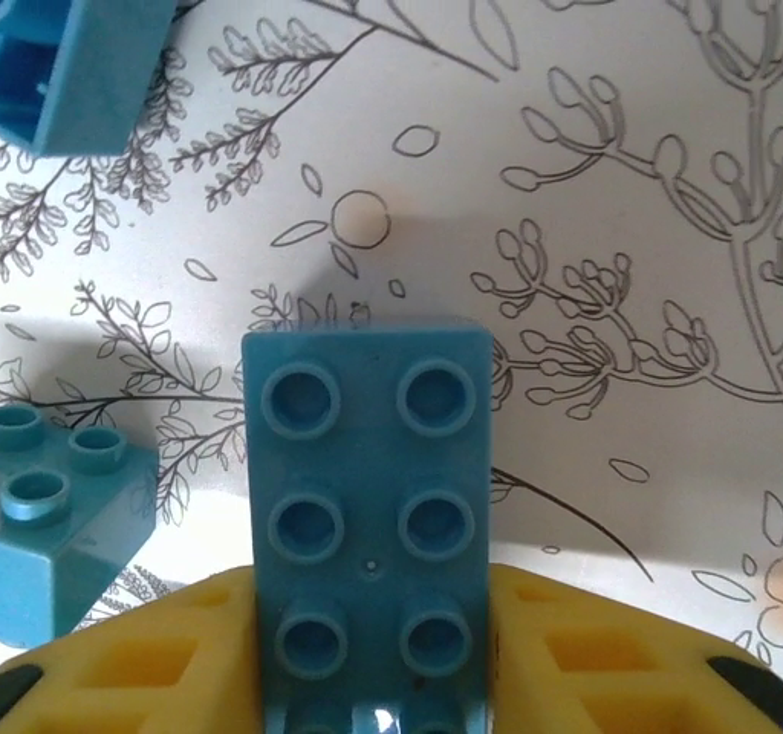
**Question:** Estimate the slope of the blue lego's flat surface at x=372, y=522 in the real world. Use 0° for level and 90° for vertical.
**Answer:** 14°

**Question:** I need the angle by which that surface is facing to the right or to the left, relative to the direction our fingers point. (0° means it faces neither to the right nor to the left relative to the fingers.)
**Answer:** left by 1°

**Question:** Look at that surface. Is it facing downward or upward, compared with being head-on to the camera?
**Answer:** down

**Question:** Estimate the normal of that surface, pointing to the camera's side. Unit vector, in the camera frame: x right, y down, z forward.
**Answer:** (0.03, 0.14, -0.99)

